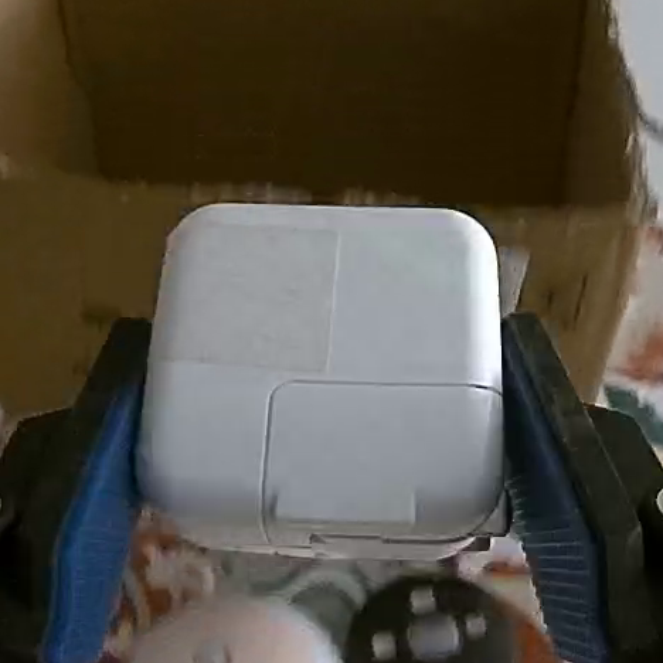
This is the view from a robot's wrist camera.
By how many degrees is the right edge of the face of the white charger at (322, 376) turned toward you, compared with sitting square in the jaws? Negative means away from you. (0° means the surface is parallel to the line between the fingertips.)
1
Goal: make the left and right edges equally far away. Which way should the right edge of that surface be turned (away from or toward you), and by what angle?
Turn it 1 deg away from me.
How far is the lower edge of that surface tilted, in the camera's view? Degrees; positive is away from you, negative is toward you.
-19
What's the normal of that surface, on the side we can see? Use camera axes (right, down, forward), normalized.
(-0.01, -0.37, -0.93)
